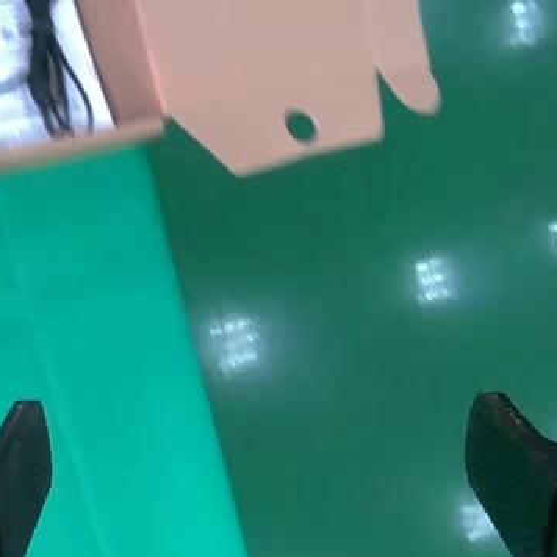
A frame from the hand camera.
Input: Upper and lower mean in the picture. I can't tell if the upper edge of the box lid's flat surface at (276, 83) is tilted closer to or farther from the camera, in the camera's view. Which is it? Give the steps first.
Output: Normal (right, down, forward): [0.59, -0.07, -0.81]
Result: farther
